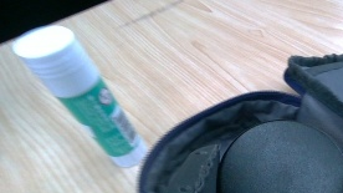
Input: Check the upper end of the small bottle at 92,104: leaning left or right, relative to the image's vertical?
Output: left
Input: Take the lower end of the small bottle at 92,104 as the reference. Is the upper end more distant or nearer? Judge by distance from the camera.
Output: nearer
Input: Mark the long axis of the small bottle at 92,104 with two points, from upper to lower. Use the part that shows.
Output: 32,30 and 139,162
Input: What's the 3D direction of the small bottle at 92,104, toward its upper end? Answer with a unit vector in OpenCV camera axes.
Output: (-0.29, -0.71, -0.65)
